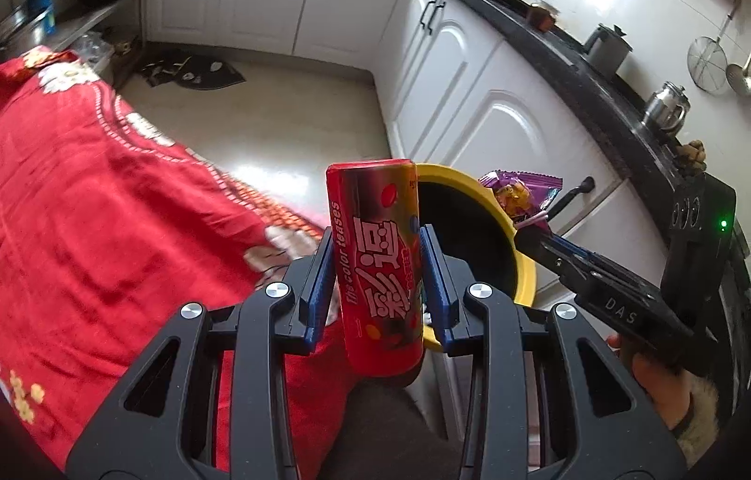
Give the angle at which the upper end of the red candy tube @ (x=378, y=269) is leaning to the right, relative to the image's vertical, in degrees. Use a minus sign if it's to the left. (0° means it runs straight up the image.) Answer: -5
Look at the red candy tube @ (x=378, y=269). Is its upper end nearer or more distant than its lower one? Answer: Nearer
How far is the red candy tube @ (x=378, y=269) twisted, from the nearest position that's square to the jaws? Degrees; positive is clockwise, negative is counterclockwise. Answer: -6
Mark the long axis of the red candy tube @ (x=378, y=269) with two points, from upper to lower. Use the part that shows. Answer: (x=368, y=161) and (x=388, y=376)
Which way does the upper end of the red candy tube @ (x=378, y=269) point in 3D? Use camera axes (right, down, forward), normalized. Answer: x=-0.09, y=-0.96, z=-0.28
